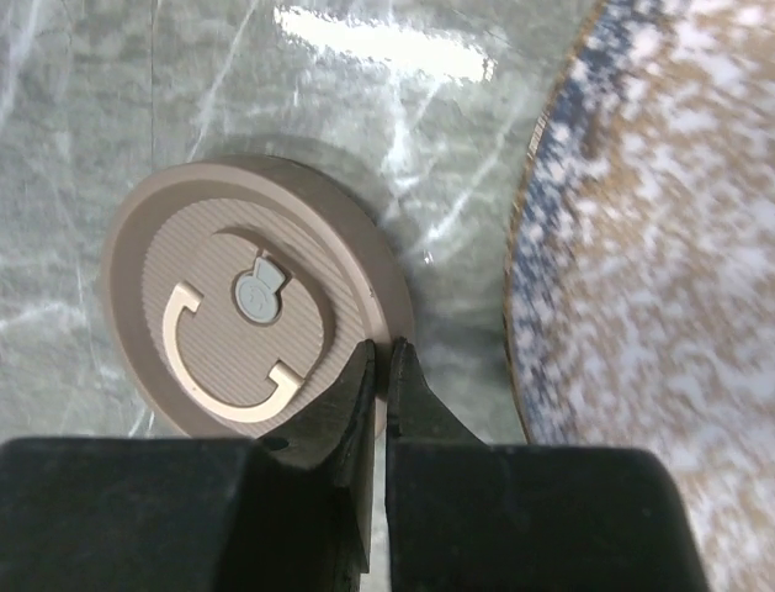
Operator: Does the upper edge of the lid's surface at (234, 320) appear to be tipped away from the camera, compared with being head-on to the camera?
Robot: nope
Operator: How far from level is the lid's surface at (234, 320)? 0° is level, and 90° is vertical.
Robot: 5 deg
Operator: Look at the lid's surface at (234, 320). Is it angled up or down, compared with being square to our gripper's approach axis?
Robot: up
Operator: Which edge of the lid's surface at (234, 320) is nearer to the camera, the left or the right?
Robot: the right edge
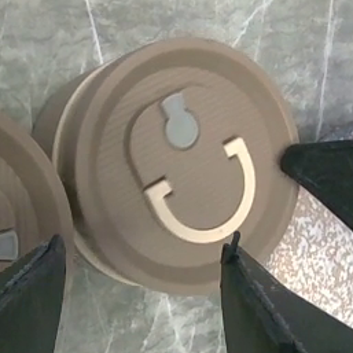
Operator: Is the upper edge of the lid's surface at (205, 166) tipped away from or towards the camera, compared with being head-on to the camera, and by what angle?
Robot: 3 deg towards the camera
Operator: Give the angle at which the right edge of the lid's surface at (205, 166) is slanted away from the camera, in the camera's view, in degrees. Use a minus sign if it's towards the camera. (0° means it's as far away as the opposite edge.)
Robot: 31
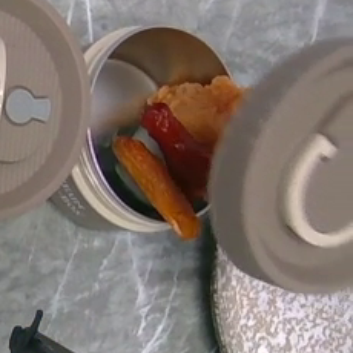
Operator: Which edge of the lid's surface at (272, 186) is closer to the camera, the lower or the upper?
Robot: the upper edge
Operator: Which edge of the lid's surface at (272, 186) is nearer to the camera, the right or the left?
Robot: the left edge
